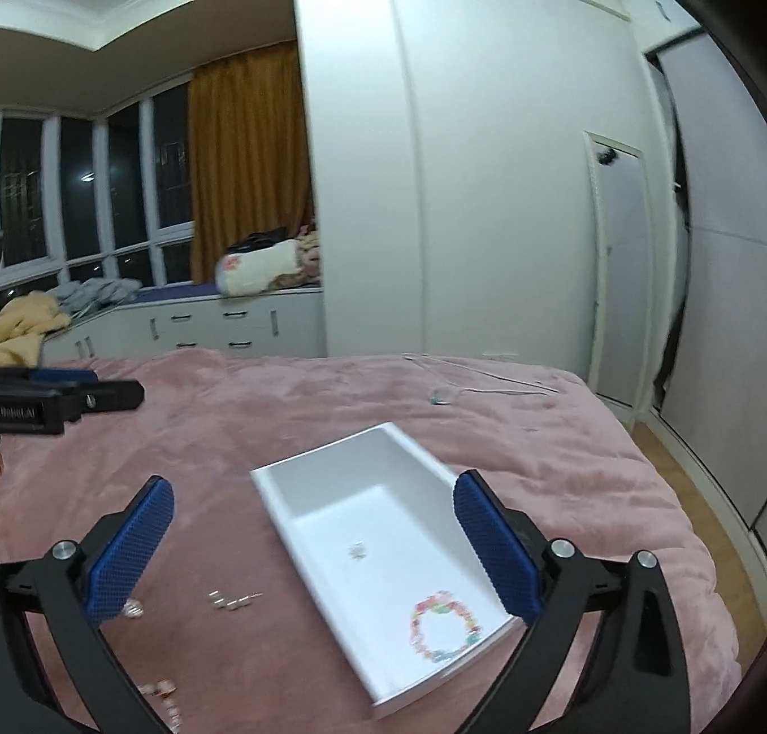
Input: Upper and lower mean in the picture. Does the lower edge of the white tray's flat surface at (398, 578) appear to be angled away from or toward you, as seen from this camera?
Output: Toward
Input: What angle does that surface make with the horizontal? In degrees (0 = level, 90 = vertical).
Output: 4°
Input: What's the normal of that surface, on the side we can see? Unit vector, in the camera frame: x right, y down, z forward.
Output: (-0.05, -0.91, -0.41)
